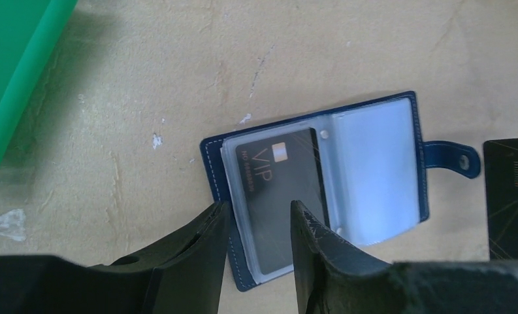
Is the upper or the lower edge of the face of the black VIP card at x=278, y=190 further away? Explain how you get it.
Normal (right, down, forward): (0.27, 0.12, -0.95)
Result: lower
